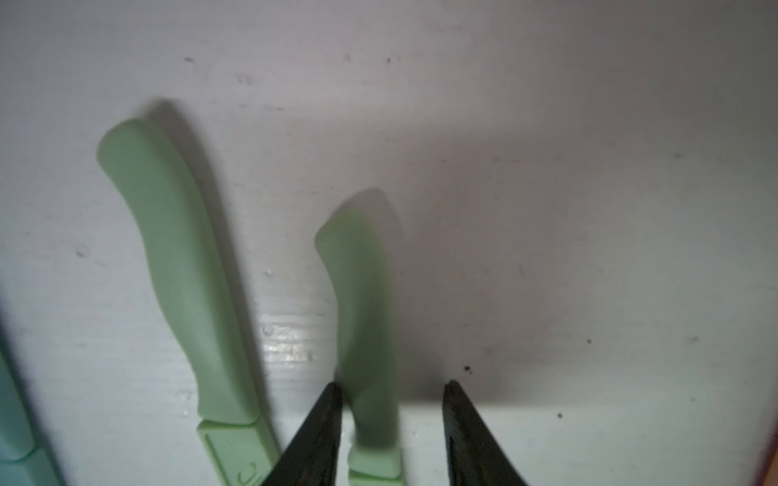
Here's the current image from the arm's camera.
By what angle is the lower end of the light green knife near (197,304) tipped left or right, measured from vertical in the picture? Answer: 19 degrees right
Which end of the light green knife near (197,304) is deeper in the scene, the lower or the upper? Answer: The lower end
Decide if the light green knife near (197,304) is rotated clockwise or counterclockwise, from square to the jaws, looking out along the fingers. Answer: Counterclockwise
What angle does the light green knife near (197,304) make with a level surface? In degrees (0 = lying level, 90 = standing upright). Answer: 1 degree
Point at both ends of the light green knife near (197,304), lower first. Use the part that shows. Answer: (258,485) and (135,119)
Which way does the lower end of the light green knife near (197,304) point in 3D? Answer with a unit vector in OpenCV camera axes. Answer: x=0.15, y=0.95, z=0.26
